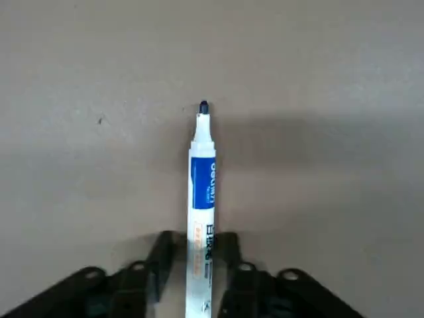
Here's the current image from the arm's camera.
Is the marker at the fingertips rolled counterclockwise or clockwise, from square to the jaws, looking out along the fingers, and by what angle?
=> 2 deg CW
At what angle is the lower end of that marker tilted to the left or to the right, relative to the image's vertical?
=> 1 deg left
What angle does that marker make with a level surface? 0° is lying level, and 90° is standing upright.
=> 1 deg
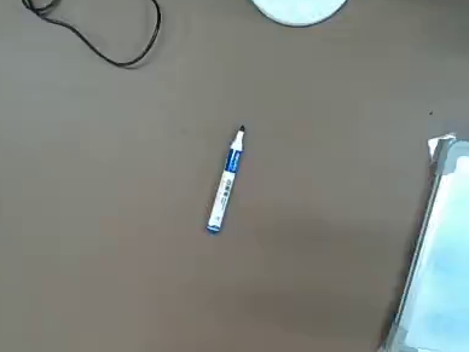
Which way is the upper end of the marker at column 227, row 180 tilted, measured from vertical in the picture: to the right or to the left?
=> right
